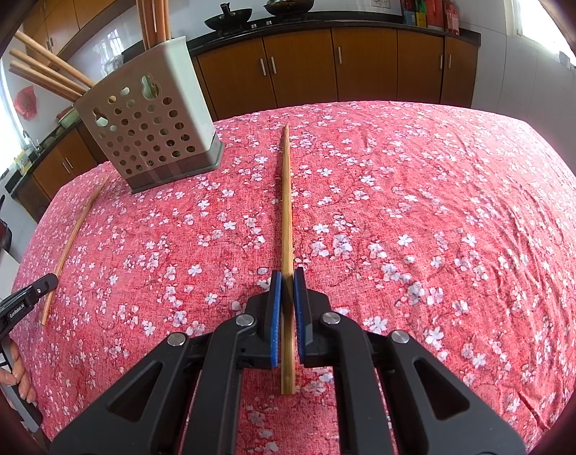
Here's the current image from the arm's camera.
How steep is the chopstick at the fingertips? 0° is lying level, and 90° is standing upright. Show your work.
Ends: upper column 286, row 124; lower column 288, row 394
Axis, lower to upper (right, down, forward): [-0.01, -0.79, 0.62]
Up: [-0.15, -0.61, -0.77]
Result: 0 deg
